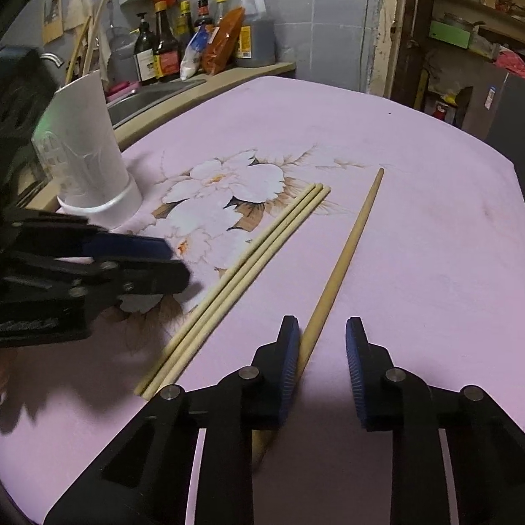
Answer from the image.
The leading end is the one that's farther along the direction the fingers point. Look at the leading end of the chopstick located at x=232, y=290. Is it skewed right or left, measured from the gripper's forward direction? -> Right
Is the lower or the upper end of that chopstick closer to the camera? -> The lower end
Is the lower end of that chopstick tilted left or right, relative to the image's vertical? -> Left
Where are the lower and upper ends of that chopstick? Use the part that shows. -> x=148, y=401 and x=324, y=184
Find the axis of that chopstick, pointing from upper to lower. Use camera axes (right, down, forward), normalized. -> (-0.58, 0.70, -0.42)
